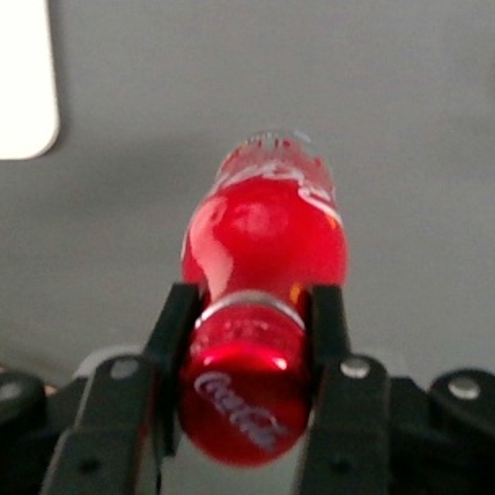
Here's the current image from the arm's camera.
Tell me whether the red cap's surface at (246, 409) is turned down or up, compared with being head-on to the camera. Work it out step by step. Normal (right, down, forward): (-0.09, 0.39, -0.92)
Result: Down.
